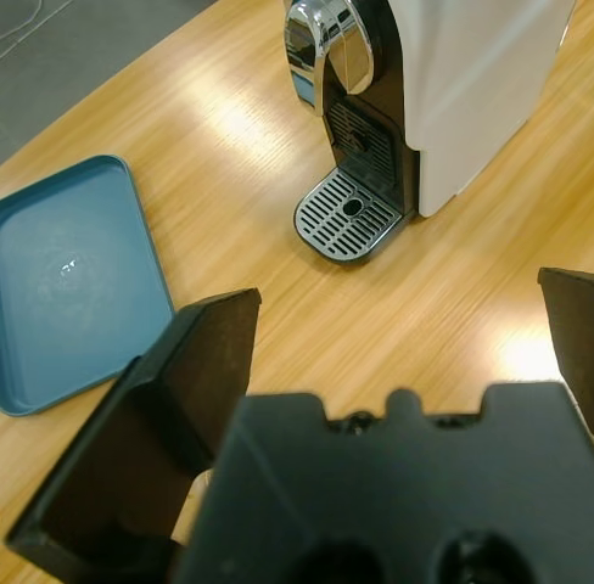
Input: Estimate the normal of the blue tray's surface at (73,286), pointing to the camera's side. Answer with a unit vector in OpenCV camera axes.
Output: [-0.28, -0.35, -0.89]
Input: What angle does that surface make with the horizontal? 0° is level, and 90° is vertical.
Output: 0 degrees
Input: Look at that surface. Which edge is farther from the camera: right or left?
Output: left
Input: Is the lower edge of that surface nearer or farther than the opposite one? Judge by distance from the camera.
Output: nearer
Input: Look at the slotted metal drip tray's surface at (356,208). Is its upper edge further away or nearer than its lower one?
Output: further away
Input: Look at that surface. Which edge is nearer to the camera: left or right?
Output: right
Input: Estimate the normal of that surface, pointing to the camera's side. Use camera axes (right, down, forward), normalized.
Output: [-0.28, -0.34, -0.90]
